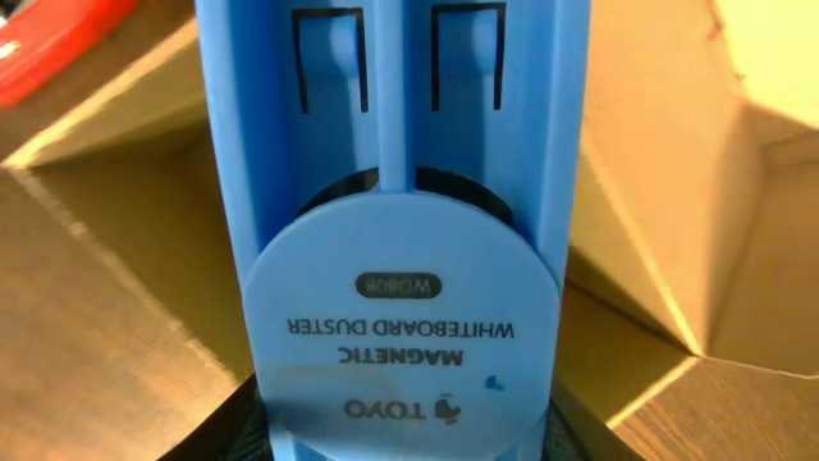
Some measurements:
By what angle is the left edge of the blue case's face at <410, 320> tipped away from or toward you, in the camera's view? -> away by 4°
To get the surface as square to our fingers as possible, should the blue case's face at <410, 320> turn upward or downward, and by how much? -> turn it down by 8°
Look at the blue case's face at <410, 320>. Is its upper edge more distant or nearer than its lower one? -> nearer
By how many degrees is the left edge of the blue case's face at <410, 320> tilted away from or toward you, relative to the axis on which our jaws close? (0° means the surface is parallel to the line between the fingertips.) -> away by 3°
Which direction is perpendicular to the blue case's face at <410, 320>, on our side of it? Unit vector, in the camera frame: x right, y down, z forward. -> x=-0.06, y=0.28, z=-0.96
